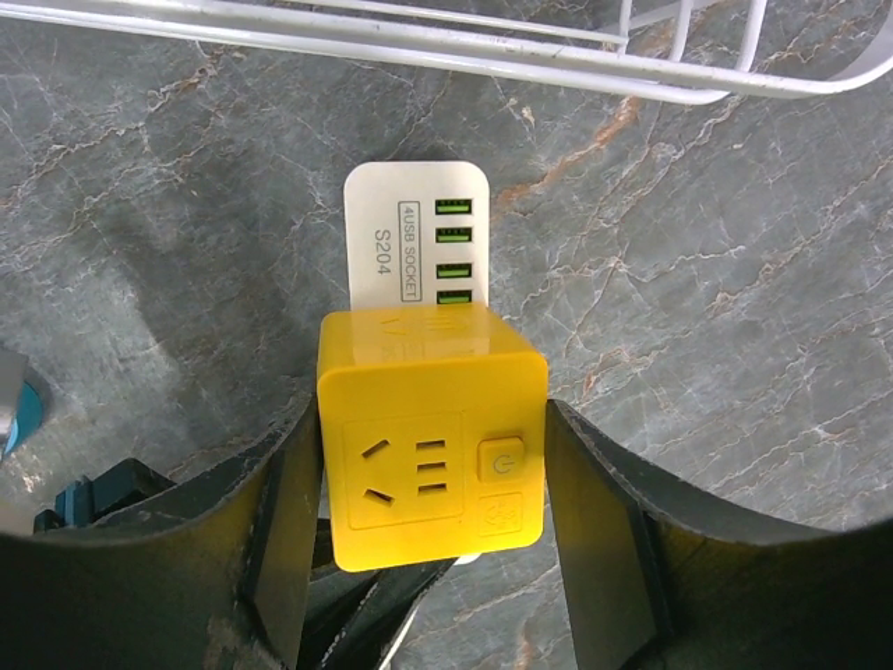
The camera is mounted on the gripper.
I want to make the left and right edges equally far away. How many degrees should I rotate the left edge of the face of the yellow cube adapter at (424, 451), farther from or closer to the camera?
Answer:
Turn it farther from the camera by 9°
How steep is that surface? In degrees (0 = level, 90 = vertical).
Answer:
3°
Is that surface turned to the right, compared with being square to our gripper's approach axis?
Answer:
Yes
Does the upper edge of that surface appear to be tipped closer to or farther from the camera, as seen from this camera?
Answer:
Closer
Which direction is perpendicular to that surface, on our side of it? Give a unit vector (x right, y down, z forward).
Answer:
[0.17, 0.23, -0.96]
